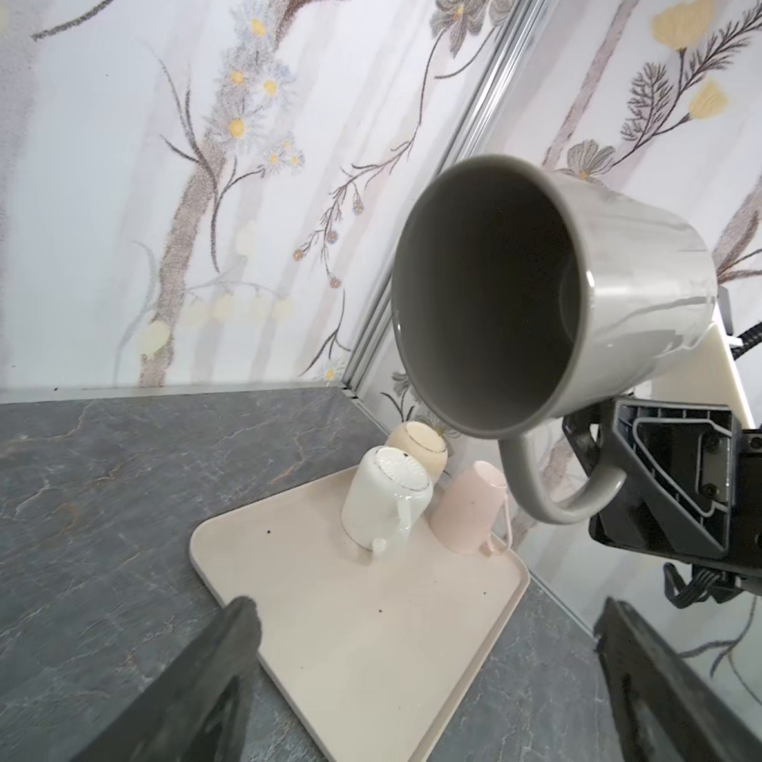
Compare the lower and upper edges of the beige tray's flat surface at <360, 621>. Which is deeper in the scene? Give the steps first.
Normal (right, down, forward): x=0.45, y=-0.82, z=-0.36
Result: upper

